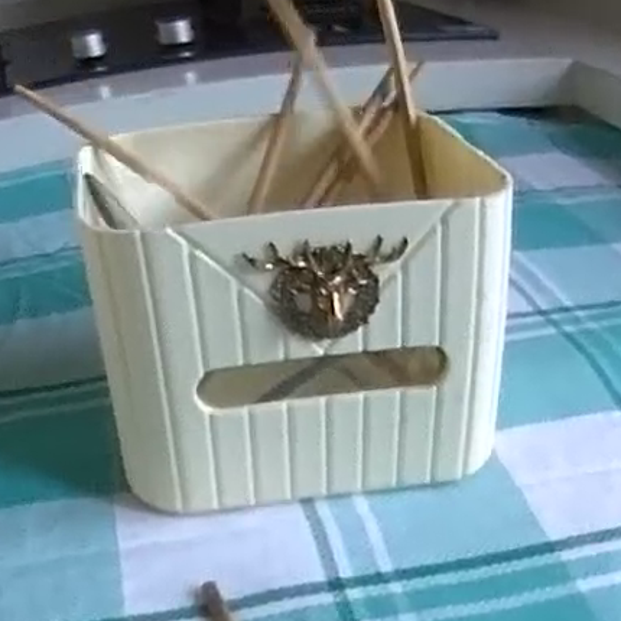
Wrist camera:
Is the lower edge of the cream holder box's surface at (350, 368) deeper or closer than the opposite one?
Deeper
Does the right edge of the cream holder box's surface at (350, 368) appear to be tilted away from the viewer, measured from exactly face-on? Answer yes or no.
Yes
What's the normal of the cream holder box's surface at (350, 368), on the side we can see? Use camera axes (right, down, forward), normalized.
[0.21, 0.46, -0.86]
